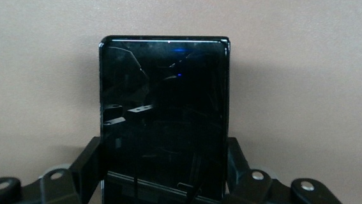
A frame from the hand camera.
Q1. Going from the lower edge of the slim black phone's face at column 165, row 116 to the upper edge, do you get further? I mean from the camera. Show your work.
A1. Normal (right, down, forward): [-0.03, 0.26, -0.96]
Result: nope

